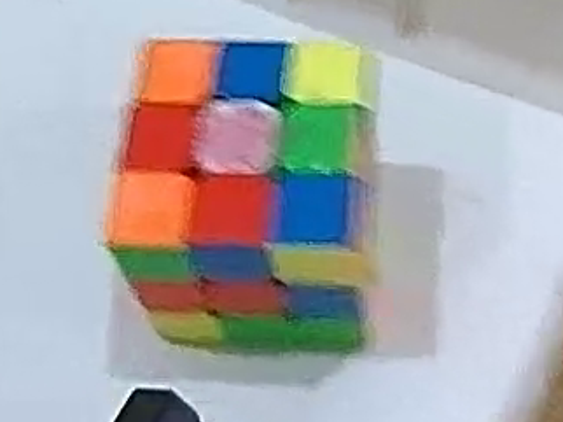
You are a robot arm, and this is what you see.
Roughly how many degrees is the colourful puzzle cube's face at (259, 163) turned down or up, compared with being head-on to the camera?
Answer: Up by 33 degrees.
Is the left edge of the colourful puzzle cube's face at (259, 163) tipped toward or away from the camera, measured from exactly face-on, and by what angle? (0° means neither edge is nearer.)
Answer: Away by 10 degrees.
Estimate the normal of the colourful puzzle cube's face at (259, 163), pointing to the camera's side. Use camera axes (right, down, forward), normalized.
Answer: [-0.14, -0.49, -0.86]
